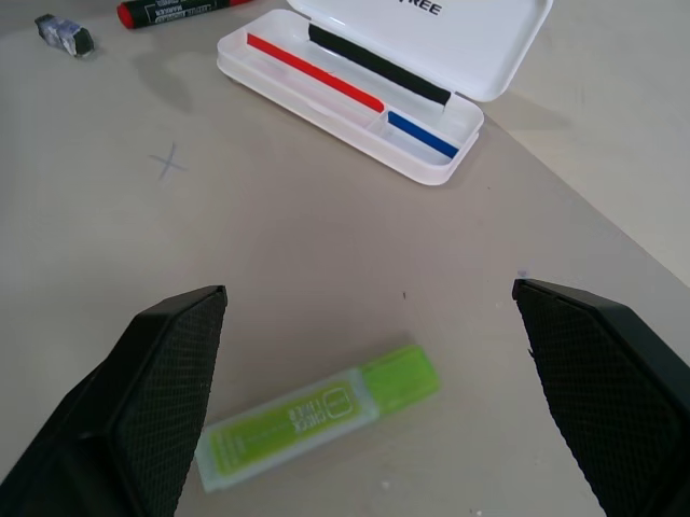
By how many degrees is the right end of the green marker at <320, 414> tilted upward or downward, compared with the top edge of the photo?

up by 23°

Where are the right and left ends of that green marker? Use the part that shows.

<432, 366> and <198, 467>

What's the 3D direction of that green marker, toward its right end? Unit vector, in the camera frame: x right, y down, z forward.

x=0.91, y=-0.30, z=0.29

